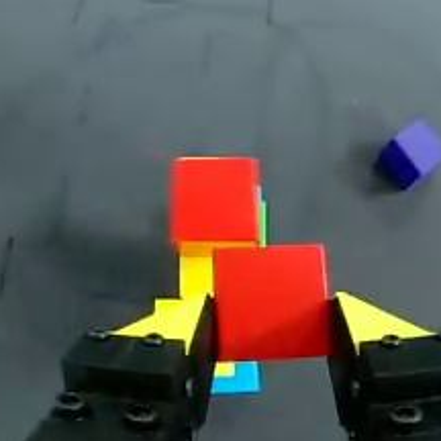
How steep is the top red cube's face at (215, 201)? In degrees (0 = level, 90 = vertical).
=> 2°
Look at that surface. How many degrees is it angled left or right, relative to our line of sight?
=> left by 3°
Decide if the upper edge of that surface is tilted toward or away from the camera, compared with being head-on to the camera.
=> away
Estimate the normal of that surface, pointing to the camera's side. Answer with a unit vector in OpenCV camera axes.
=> x=-0.04, y=-0.25, z=-0.97
